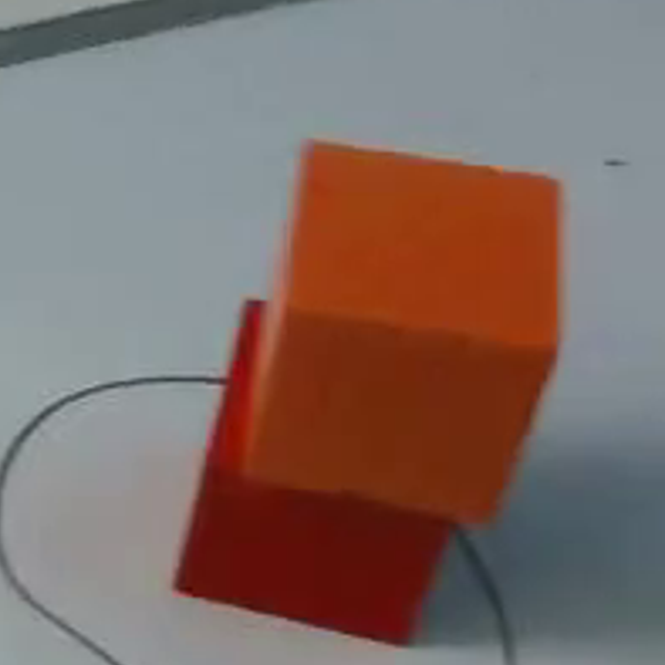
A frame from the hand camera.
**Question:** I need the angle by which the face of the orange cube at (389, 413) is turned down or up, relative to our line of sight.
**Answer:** down by 46 deg

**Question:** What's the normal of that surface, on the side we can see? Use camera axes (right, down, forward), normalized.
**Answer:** (-0.09, 0.69, -0.72)

